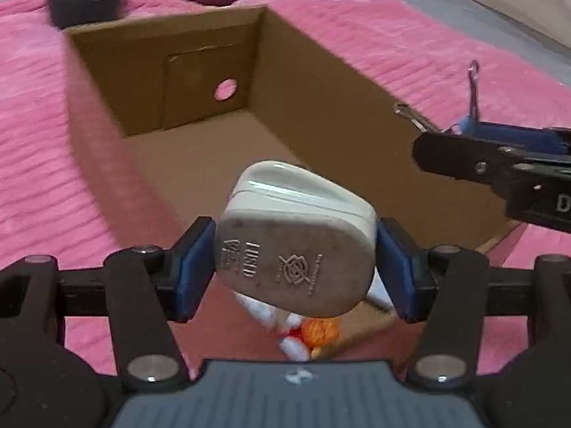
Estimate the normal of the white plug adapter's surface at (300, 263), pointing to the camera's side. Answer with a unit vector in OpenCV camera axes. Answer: [-0.19, 0.45, -0.87]
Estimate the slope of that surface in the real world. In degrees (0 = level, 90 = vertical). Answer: 74 degrees
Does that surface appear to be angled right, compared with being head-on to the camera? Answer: No
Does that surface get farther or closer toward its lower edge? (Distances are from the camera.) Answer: Farther
